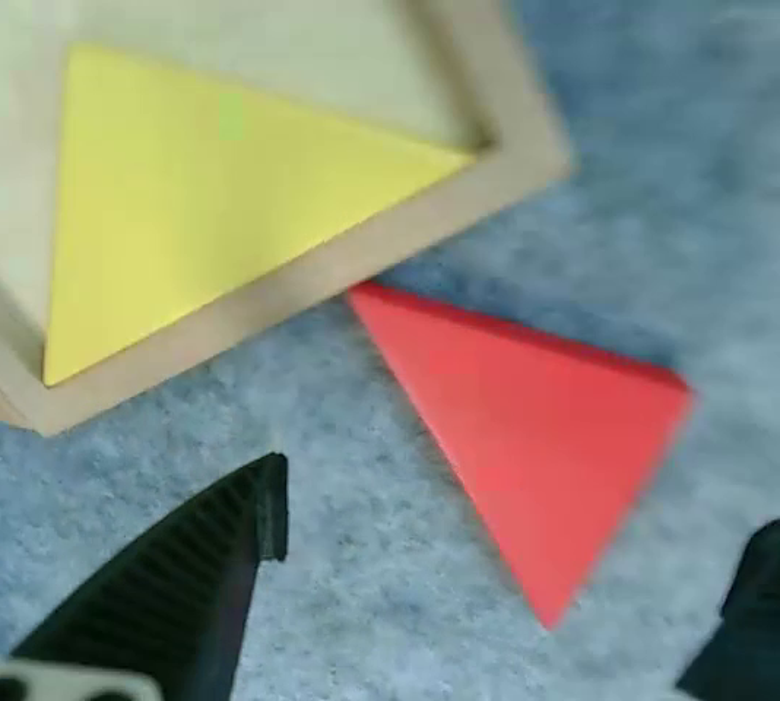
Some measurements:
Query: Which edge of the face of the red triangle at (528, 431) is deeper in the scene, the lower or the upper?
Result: The lower edge
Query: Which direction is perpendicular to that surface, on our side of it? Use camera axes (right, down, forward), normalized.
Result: x=0.00, y=0.40, z=-0.92
